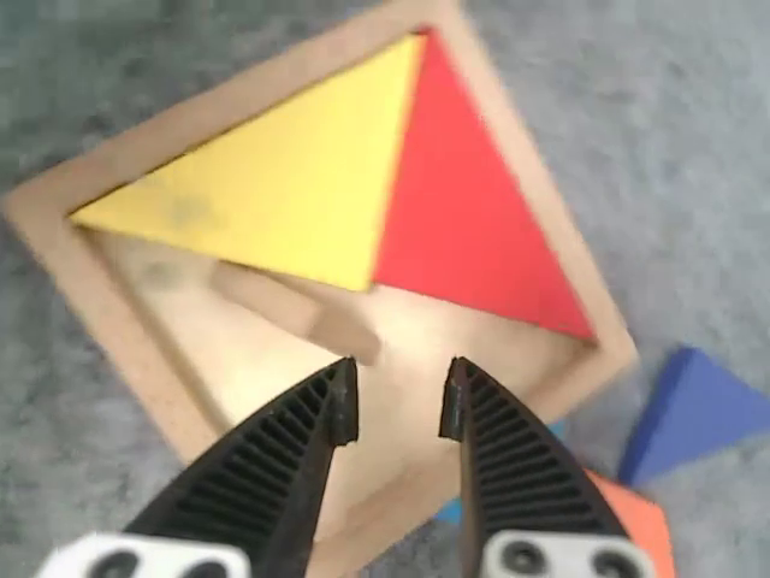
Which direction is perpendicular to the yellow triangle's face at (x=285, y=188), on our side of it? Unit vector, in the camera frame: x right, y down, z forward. (0.22, 0.01, -0.97)
